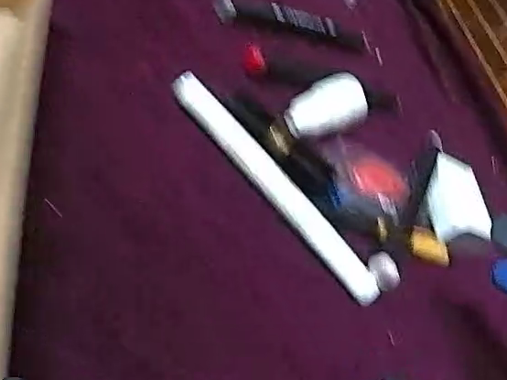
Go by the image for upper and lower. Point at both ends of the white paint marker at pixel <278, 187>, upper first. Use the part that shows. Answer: <177, 79> and <375, 299>
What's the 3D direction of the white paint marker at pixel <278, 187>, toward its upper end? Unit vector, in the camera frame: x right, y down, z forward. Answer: [-0.67, -0.74, 0.01]
